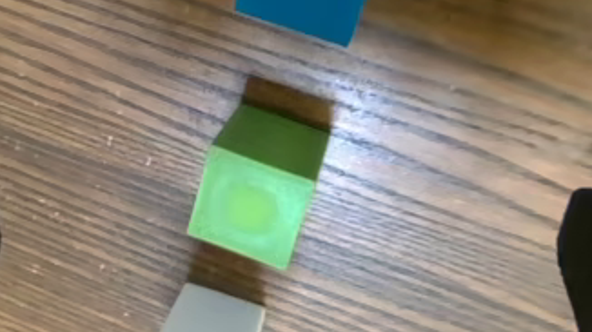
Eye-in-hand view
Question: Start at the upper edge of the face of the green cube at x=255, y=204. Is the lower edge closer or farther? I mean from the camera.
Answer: Farther.

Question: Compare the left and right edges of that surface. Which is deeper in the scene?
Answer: Left.

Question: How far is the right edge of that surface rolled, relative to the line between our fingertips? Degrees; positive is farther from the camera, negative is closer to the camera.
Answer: -12

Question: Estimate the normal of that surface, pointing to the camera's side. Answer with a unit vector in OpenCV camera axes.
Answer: [-0.18, 0.35, -0.92]

